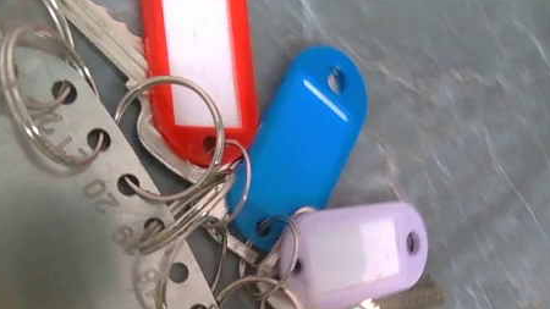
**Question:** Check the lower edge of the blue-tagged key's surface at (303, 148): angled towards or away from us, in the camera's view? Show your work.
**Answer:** Normal (right, down, forward): x=0.43, y=-0.17, z=-0.89
Result: Towards us

